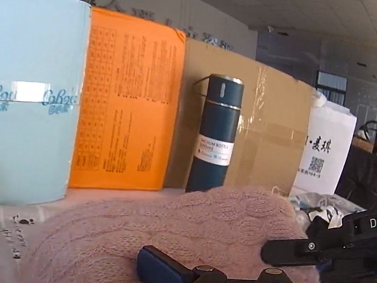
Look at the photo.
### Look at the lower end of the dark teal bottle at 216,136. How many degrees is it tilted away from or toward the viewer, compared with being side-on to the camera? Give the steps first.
Ends: lower 202,196; upper 225,75
Axis, upper to lower (right, down, forward): x=-0.20, y=0.97, z=0.14
Result: Away by 6°.

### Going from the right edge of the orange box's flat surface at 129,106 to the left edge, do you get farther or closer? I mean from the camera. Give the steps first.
Normal (right, down, forward): x=0.57, y=0.22, z=-0.79
Result: Closer.

